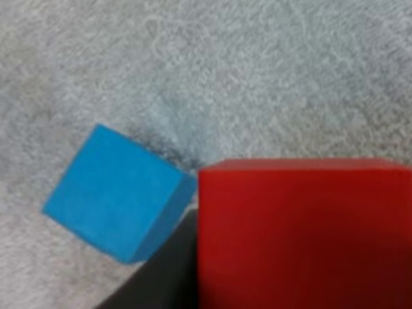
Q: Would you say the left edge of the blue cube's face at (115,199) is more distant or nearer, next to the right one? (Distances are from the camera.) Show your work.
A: Normal (right, down, forward): [-0.14, -0.10, -0.98]
Result: more distant
